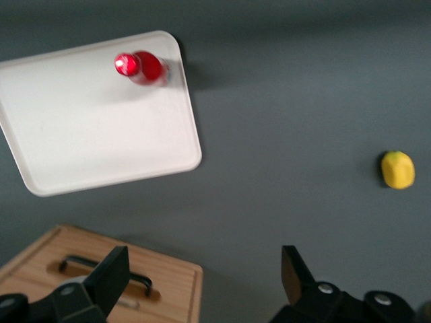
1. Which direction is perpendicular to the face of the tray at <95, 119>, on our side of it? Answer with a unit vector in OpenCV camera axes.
x=-0.01, y=0.27, z=-0.96
